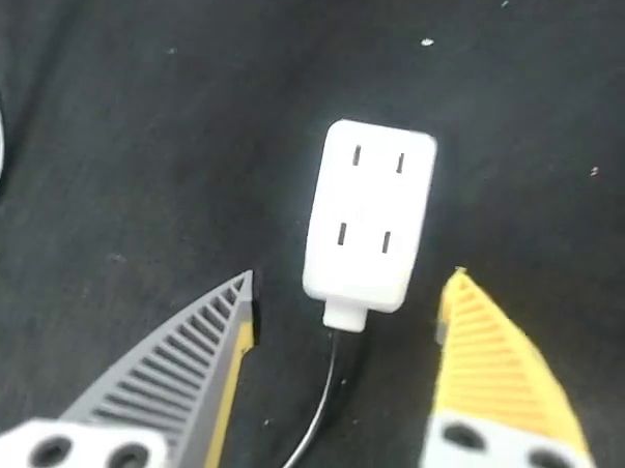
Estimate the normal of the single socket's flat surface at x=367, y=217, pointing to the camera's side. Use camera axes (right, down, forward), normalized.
[-0.09, 0.01, -1.00]
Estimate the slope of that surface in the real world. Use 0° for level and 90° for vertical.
1 degree
